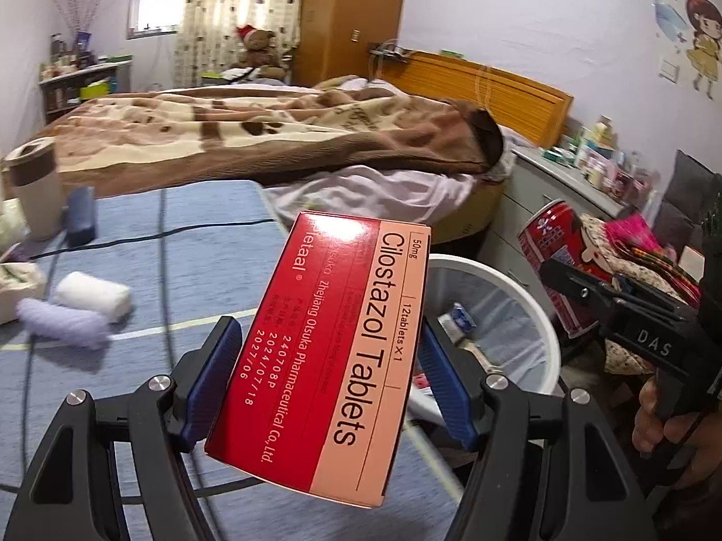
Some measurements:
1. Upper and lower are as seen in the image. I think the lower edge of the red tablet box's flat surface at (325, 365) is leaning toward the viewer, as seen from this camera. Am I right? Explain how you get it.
Normal (right, down, forward): (-0.02, -0.54, -0.84)
Result: Yes
